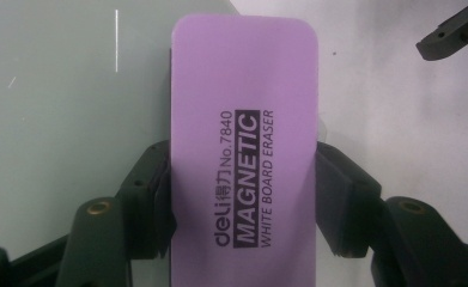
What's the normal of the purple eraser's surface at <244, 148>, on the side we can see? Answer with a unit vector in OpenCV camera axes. [0.14, 0.02, -0.99]
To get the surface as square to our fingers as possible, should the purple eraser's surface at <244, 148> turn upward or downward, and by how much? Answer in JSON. {"turn": "down", "degrees": 16}
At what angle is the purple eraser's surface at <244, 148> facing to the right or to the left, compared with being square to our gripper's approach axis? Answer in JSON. {"direction": "right", "degrees": 4}
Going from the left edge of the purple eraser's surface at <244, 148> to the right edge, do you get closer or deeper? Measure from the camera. deeper
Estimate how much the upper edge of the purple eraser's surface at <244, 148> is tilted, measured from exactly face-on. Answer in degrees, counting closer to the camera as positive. 2
